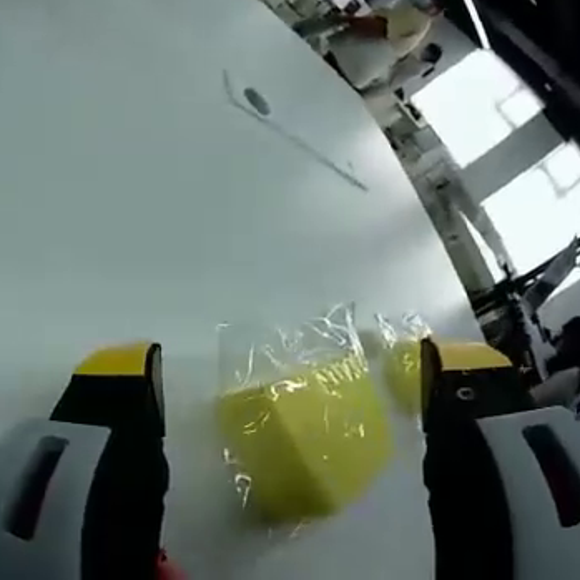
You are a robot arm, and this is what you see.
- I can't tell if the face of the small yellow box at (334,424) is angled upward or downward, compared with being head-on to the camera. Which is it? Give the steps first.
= Normal (right, down, forward): x=0.71, y=-0.43, z=-0.56
Result: up
